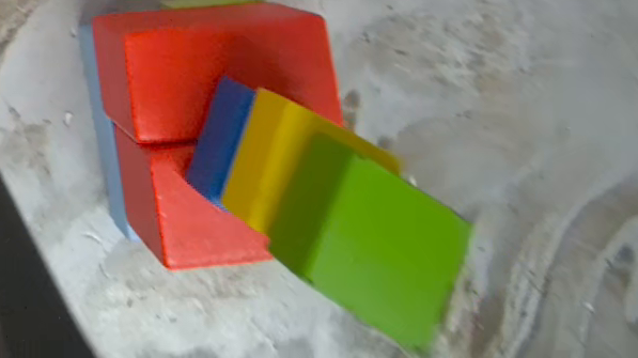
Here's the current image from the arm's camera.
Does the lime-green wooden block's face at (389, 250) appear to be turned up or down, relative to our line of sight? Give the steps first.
Normal (right, down, forward): x=0.48, y=0.25, z=-0.84
Result: Down
